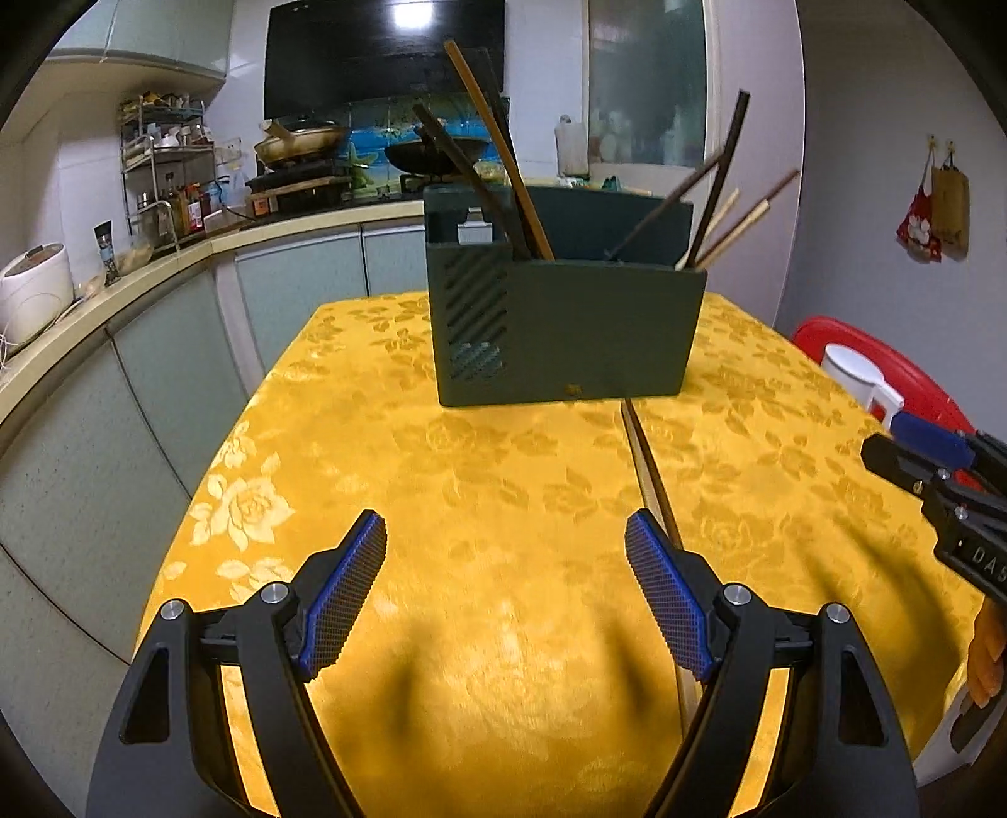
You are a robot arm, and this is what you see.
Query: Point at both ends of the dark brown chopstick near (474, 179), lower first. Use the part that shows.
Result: (531, 257) and (414, 105)
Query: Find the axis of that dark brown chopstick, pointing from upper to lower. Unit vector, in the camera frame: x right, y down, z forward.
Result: [0.50, 0.41, 0.77]
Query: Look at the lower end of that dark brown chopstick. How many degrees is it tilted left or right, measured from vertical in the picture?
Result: Right by 38°.
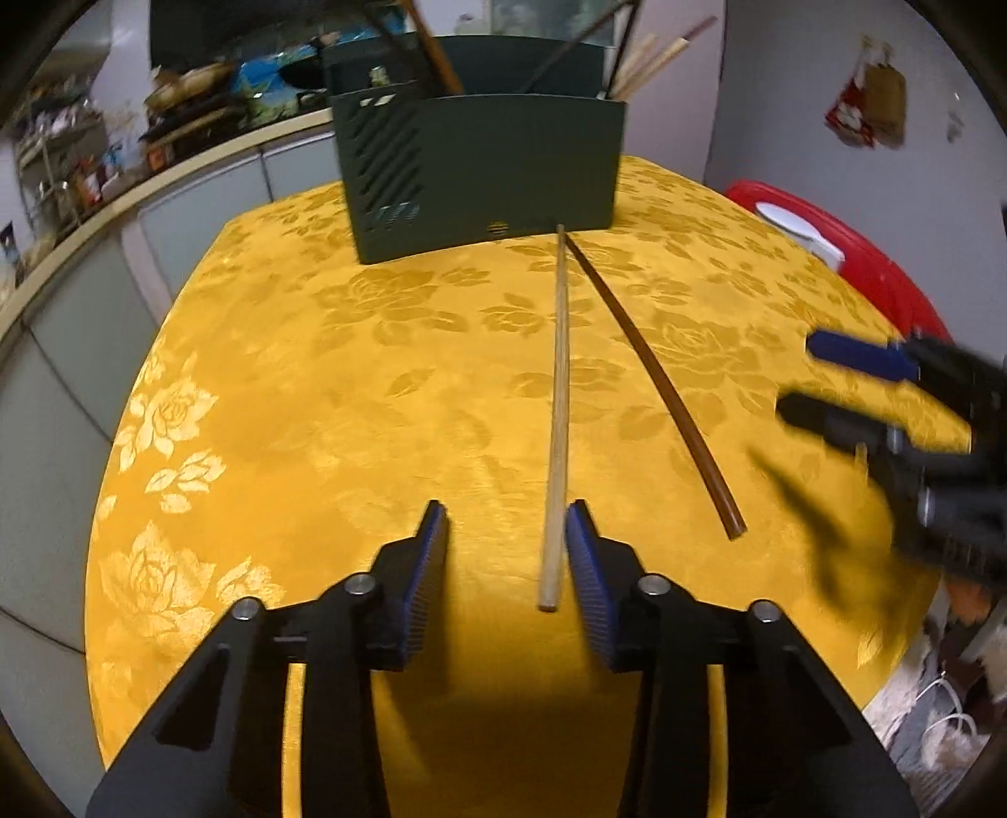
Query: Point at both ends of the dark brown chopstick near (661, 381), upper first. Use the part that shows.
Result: (564, 236) and (739, 536)
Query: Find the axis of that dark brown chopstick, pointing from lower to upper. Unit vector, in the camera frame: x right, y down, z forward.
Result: [-0.17, -0.74, 0.65]
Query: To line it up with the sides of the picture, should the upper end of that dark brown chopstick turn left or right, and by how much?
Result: Turn it right by 30°.
